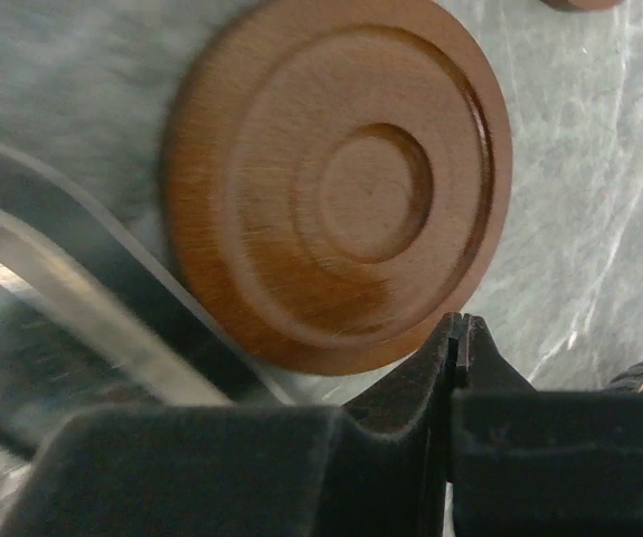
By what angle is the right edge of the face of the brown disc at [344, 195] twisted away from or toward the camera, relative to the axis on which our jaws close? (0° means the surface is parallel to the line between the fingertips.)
45° away
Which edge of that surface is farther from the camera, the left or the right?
Right
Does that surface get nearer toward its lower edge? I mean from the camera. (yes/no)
No
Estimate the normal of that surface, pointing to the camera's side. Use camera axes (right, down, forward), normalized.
[0.45, 0.26, -0.85]
